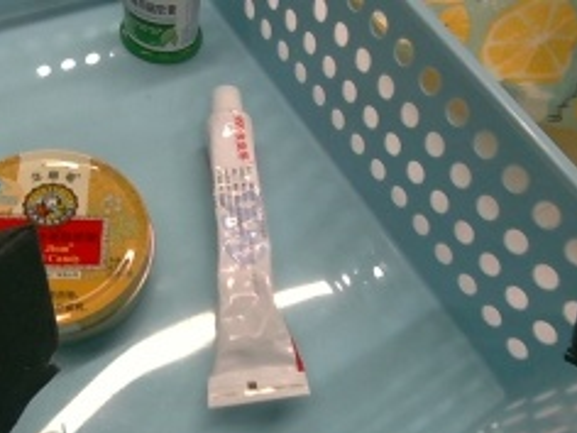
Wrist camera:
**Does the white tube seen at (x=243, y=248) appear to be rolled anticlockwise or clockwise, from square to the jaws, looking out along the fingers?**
anticlockwise

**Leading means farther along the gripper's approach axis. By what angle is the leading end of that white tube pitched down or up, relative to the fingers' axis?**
up by 51°

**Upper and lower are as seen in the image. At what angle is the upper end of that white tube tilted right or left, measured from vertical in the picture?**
left by 6°

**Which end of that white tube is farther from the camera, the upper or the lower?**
upper

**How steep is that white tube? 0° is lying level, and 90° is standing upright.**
3°

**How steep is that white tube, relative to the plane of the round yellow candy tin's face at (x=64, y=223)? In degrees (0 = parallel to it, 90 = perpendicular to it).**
2°

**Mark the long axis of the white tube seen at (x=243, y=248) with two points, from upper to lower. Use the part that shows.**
(x=226, y=86) and (x=260, y=402)

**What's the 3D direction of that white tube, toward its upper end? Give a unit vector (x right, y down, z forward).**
(-0.13, -0.87, 0.48)

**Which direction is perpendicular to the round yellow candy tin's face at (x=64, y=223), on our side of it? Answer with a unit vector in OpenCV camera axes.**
(0.16, -0.53, -0.83)

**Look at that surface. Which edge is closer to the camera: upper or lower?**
lower

